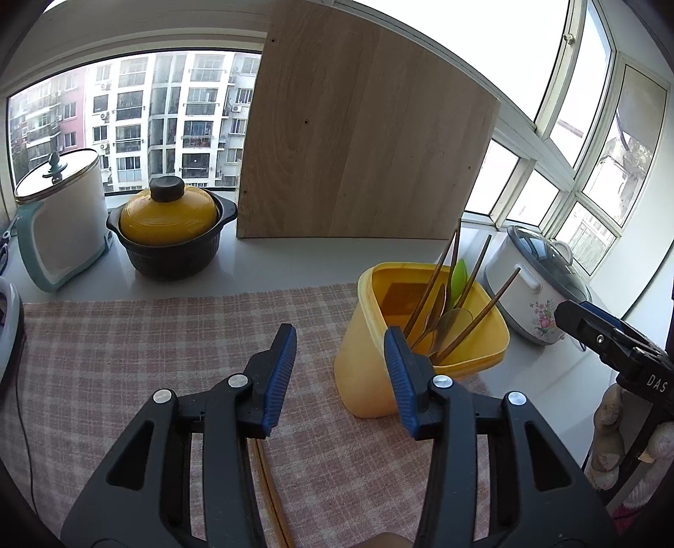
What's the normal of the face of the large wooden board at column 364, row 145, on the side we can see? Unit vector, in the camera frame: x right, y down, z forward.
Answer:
(0.40, 0.59, -0.70)
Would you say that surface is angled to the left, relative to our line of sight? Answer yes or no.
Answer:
No.
